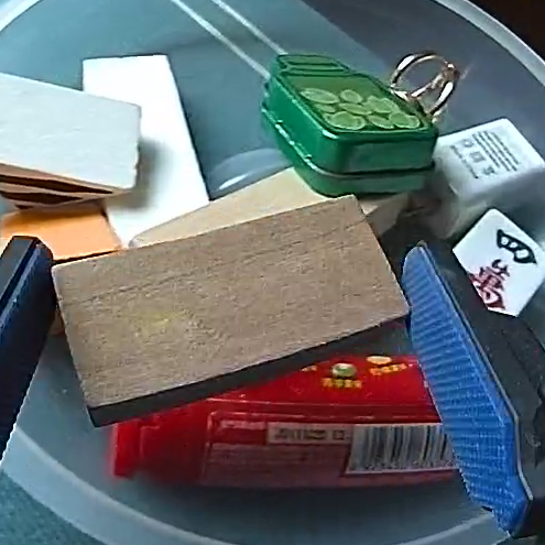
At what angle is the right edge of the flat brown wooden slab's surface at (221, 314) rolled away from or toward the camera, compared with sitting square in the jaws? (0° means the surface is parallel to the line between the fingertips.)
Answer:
2° away from the camera
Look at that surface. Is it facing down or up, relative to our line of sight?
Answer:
Up
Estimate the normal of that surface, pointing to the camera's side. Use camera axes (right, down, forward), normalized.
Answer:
x=0.11, y=-0.41, z=-0.91
